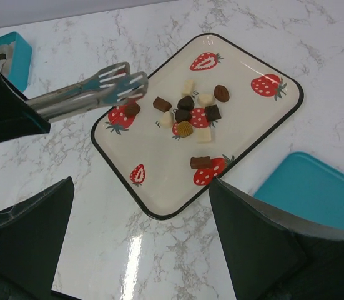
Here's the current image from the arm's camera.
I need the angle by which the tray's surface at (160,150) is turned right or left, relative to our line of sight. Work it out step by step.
Normal (right, down, forward): (-0.20, -0.38, -0.90)
Result: left by 15°
